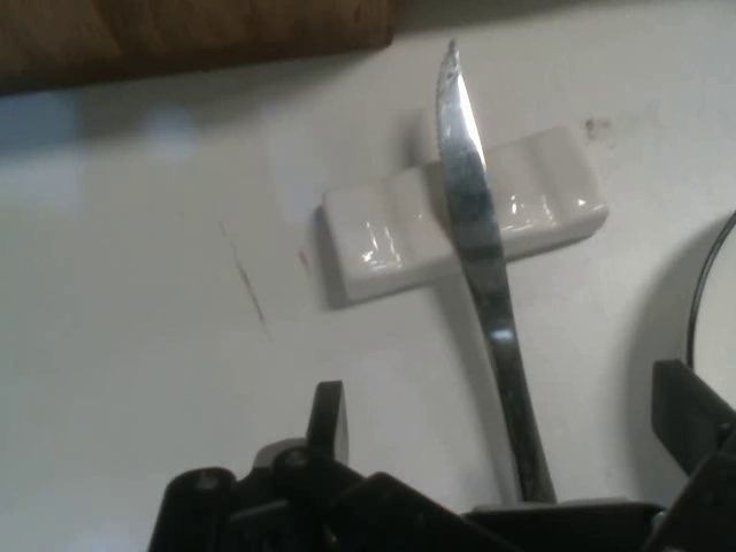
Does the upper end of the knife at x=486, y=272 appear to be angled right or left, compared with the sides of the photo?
left

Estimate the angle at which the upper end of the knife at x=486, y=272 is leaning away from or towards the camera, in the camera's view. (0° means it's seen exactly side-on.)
3° away from the camera

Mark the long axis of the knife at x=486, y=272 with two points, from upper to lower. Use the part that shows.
x=437, y=45 and x=539, y=504

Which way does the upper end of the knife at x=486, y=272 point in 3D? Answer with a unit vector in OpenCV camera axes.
x=-0.20, y=-0.98, z=0.08

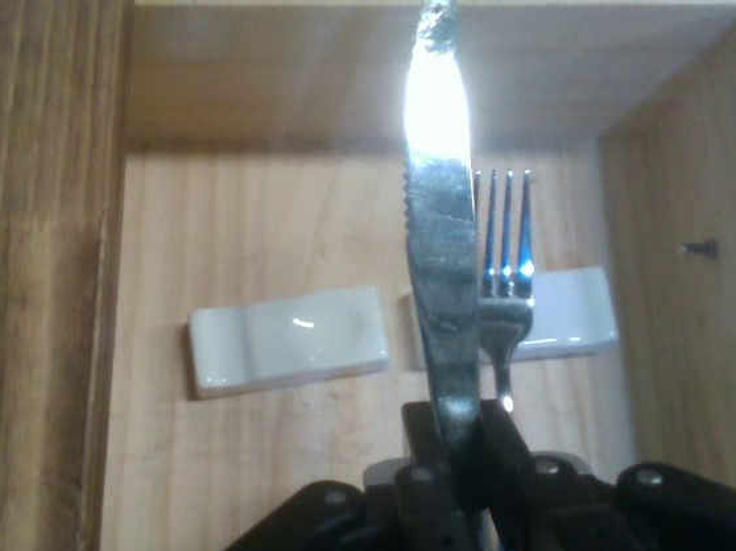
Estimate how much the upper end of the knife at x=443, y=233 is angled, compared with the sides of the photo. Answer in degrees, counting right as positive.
-4

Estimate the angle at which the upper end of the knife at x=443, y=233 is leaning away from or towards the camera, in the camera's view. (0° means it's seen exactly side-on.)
1° towards the camera

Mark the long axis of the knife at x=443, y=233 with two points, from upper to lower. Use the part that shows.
x=428, y=0 and x=458, y=452

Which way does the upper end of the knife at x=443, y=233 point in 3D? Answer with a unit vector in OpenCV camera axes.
x=-0.08, y=-1.00, z=-0.06

